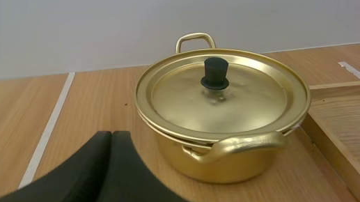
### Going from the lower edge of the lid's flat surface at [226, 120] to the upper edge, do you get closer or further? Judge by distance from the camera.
Further

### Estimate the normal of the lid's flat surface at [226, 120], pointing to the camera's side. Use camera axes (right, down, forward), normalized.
[-0.07, -0.82, -0.57]

